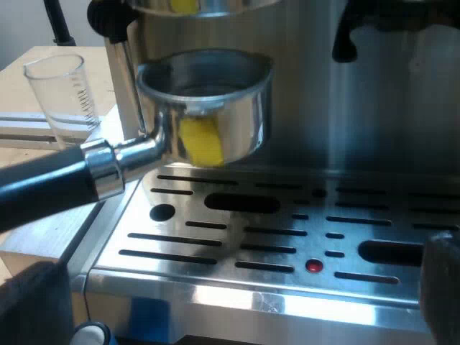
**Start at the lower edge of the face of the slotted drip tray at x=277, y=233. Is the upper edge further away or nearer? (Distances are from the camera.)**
further away

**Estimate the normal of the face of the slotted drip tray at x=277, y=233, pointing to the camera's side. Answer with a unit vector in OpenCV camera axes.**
(-0.08, -0.78, -0.62)

